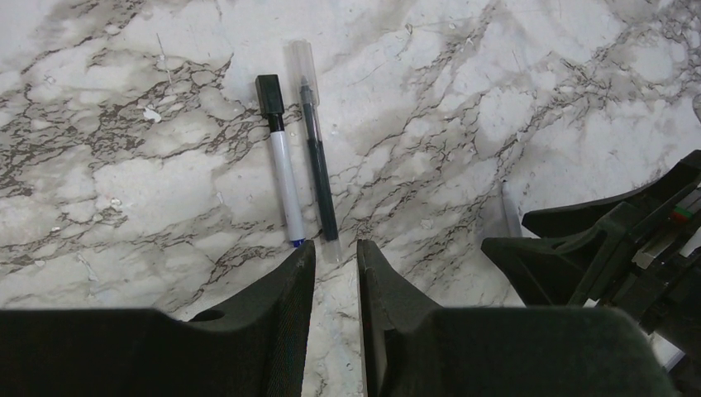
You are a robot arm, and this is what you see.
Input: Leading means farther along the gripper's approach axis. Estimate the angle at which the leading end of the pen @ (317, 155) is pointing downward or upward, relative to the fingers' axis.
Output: 45° upward.
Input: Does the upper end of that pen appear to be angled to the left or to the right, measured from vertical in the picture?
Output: To the left.
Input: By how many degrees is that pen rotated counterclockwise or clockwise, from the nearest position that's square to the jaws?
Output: 12° counterclockwise.
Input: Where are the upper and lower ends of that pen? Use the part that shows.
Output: (299, 40) and (334, 262)
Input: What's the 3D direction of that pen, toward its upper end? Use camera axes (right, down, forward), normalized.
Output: (-0.15, -0.99, -0.08)
